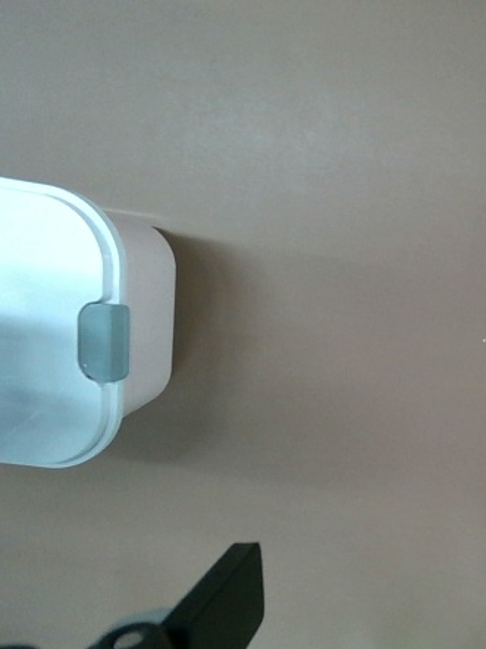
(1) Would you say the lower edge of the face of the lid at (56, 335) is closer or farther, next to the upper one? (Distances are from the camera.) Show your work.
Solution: Normal (right, down, forward): x=-0.35, y=0.14, z=-0.93
Result: farther
